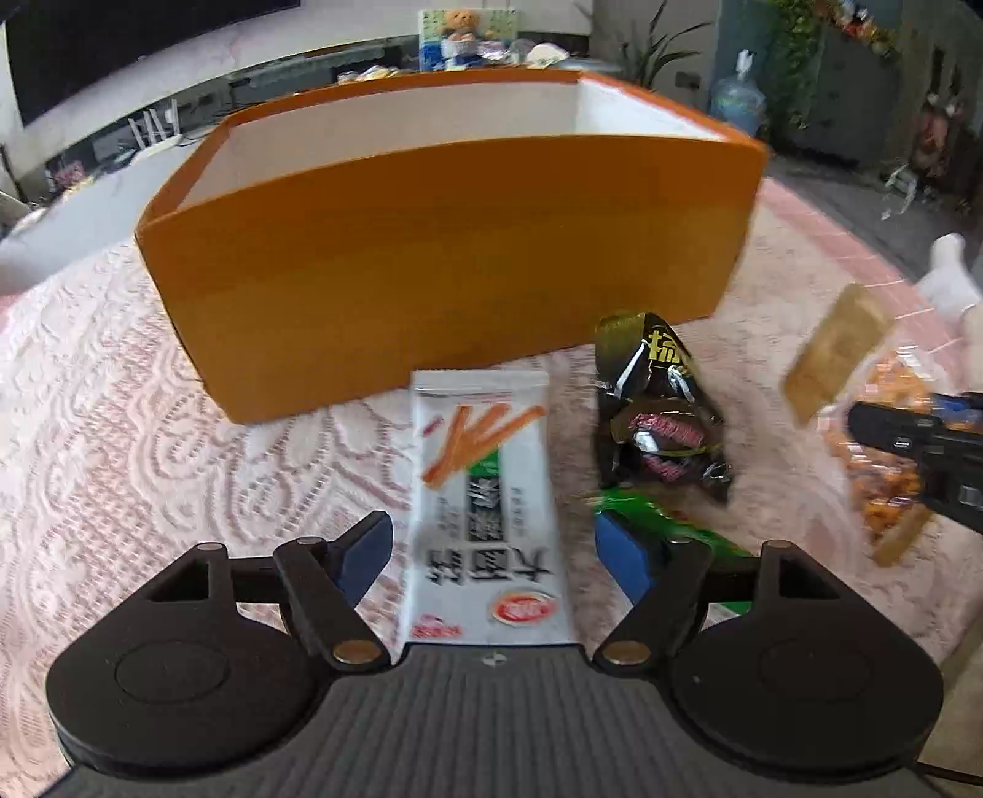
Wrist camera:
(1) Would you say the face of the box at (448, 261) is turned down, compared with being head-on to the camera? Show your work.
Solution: Normal (right, down, forward): x=0.33, y=0.72, z=-0.61
Result: yes
